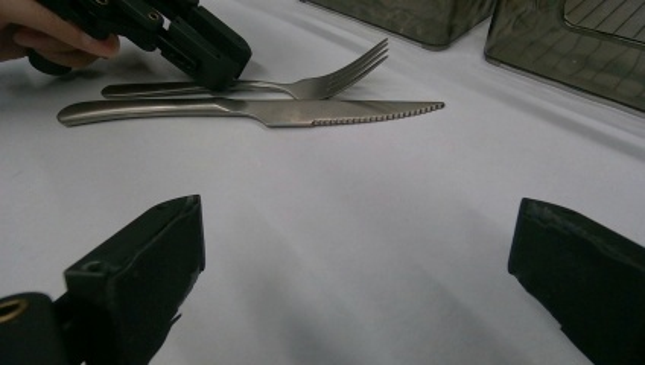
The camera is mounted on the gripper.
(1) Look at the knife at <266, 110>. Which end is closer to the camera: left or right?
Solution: right
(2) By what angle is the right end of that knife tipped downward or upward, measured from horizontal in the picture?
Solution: 1° down
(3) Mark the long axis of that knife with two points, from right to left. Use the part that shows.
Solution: <442, 114> and <56, 106>
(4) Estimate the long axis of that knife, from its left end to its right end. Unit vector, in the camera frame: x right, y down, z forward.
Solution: [0.99, 0.06, -0.16]
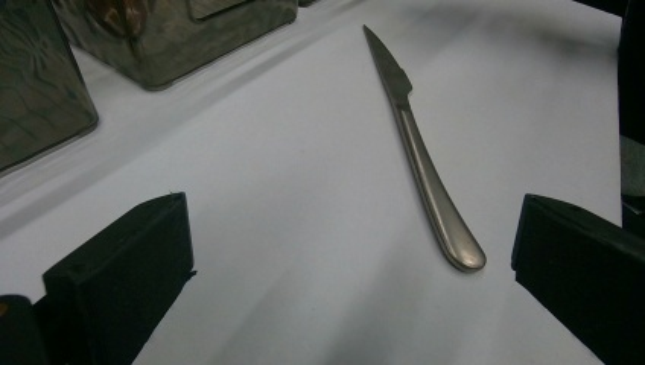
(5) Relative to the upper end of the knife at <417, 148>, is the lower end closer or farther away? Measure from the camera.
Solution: closer
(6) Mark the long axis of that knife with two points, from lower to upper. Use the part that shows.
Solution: <461, 274> and <372, 22>
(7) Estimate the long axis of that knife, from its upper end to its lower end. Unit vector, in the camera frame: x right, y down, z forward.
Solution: [0.06, 0.77, -0.64]
